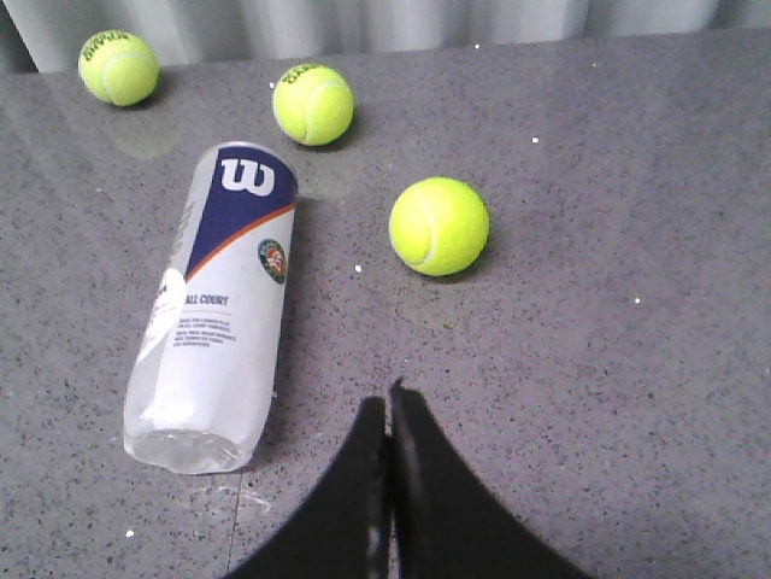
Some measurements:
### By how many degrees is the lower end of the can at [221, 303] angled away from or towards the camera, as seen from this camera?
36 deg towards the camera.

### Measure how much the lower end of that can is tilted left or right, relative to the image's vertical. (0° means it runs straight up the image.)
14 deg left.

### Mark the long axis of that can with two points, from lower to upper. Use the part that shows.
[179, 472] and [259, 145]

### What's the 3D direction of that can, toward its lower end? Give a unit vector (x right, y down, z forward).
x=-0.03, y=0.80, z=-0.59

